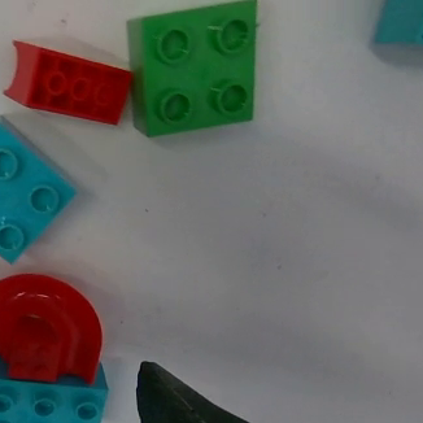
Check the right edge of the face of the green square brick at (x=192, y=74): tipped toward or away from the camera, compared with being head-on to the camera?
away

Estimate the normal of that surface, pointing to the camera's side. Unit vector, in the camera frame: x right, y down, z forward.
x=0.33, y=0.25, z=-0.91

